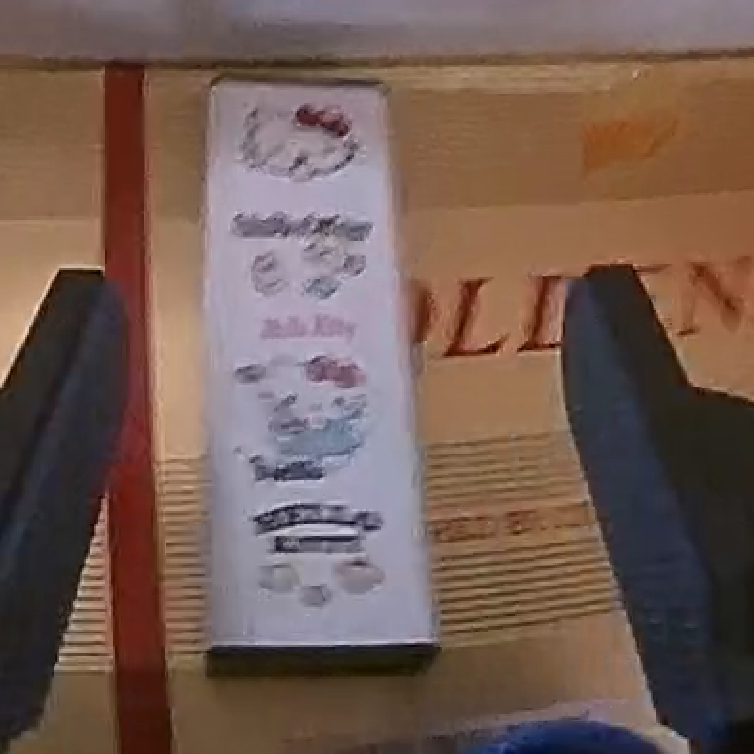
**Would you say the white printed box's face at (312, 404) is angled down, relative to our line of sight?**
No

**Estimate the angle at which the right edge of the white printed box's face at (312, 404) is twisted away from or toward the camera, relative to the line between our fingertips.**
7 degrees away from the camera

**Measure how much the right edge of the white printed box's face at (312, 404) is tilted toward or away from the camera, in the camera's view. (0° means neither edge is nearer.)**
7 degrees away from the camera

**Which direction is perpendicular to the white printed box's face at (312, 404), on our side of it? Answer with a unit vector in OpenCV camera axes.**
[0.16, -0.41, -0.90]

